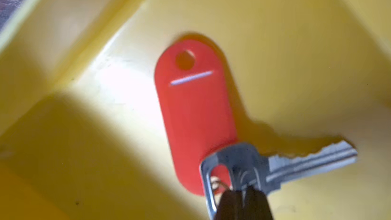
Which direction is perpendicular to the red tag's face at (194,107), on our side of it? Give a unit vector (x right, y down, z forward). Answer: (-0.17, 0.40, -0.90)
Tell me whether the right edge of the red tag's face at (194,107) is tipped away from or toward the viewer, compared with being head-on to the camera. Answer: toward the viewer
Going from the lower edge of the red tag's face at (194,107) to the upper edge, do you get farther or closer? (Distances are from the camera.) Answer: closer
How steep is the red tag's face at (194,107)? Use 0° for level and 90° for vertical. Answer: 5 deg
